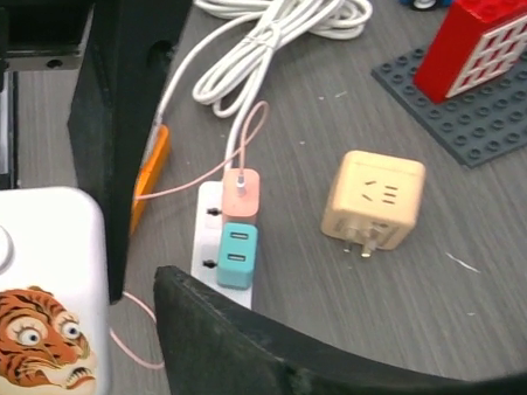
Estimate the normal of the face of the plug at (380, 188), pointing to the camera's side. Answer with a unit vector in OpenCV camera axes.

[0.08, -0.44, -0.89]

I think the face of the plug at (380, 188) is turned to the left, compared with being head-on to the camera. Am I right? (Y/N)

N

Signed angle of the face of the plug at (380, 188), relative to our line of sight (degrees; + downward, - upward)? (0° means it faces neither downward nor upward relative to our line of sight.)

-28

